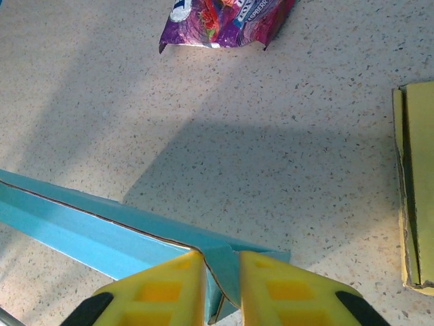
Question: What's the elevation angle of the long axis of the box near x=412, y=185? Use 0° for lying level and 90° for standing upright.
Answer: 0°.

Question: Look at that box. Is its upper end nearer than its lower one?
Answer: No.

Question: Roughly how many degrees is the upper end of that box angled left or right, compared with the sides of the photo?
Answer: 2° left.

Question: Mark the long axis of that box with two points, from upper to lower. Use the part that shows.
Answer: x=408, y=84 and x=416, y=292

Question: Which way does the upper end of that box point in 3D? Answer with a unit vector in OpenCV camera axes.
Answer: [0.12, -0.97, 0.22]

